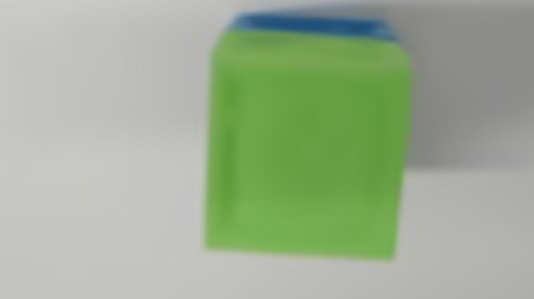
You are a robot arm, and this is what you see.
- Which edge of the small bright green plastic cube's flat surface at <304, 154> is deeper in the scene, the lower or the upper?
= Lower
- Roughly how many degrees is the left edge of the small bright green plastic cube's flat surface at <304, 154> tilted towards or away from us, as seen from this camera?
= 1 degree away
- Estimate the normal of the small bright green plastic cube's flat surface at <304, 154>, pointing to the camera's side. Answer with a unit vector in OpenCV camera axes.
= x=-0.05, y=0.20, z=-0.98
